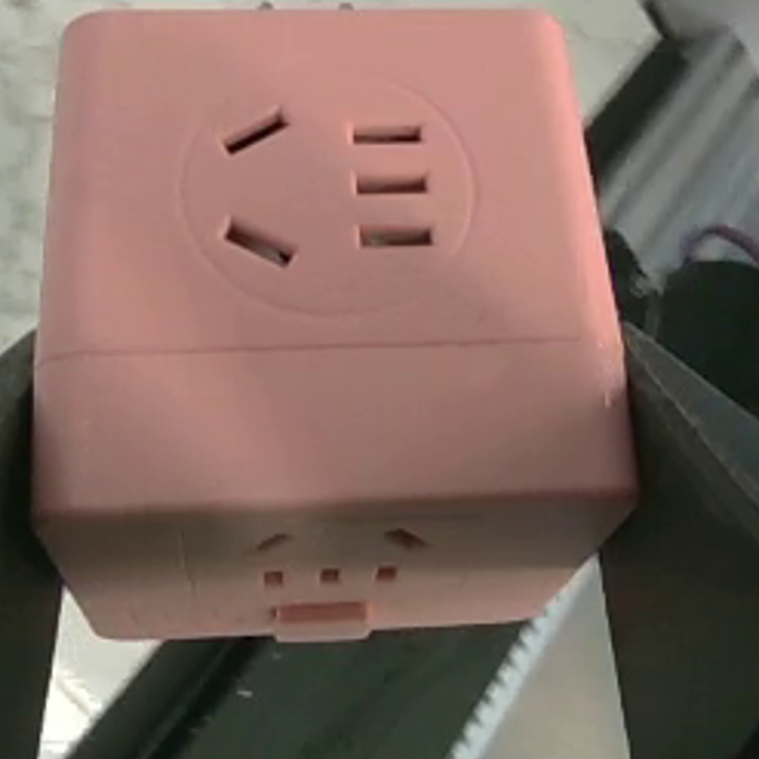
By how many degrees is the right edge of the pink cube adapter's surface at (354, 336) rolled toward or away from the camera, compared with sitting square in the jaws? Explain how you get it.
Normal (right, down, forward): [0.09, -0.37, -0.92]
Line between the fingertips: [1.00, -0.01, 0.02]
Result: 4° away.
